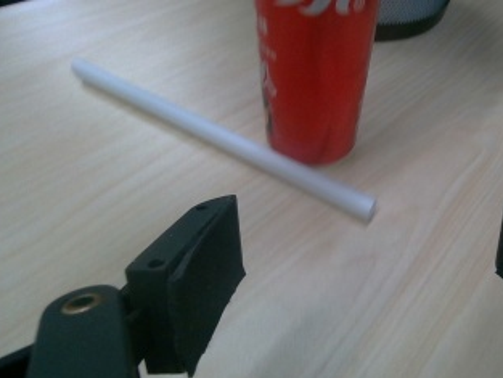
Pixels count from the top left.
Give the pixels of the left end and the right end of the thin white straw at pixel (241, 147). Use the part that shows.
(71, 64) and (373, 212)
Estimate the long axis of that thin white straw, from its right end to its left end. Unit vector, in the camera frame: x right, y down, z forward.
[-0.79, -0.42, 0.44]
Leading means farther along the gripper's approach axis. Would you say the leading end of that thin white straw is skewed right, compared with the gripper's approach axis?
no
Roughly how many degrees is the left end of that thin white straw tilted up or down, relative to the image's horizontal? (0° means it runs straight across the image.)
up by 26°
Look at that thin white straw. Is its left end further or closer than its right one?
further
